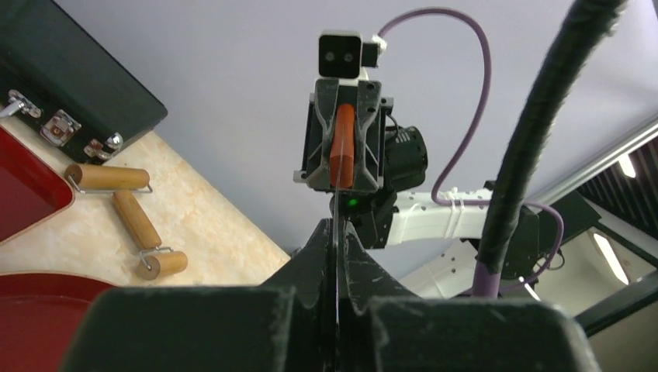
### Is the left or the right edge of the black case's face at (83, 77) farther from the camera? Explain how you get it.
Normal (right, down, forward): [0.77, -0.60, -0.20]
Result: right

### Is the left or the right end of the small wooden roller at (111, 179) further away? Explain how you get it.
Ends: right (152, 180); left (64, 178)
Axis, left to right (right, down, forward): [0.29, 0.01, 0.96]
Result: right

